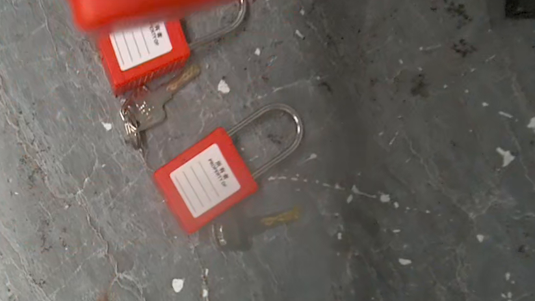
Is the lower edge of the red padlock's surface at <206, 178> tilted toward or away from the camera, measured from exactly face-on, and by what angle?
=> 6° toward
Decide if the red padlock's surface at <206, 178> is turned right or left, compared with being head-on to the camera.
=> right
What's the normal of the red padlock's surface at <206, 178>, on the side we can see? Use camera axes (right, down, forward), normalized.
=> [0.33, -0.15, -0.93]
